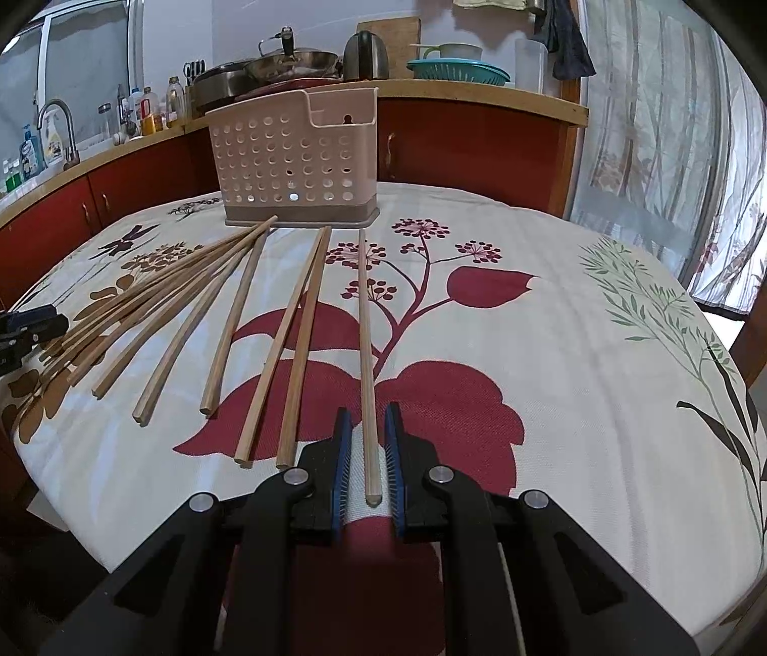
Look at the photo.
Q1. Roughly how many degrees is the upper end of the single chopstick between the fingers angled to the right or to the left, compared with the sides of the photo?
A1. 3 degrees to the left.

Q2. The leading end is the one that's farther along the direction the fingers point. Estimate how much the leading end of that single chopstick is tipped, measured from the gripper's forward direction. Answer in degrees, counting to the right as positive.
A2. -2

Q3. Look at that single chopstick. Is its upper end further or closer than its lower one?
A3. Further.

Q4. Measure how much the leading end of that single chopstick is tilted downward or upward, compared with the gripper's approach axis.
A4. 26 degrees upward.

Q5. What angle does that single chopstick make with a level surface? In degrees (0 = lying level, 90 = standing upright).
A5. 2 degrees.

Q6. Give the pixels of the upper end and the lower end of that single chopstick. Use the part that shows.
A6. 360,229 and 373,507

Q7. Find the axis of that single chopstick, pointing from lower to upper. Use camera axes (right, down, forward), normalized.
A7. [-0.07, -0.62, 0.78]

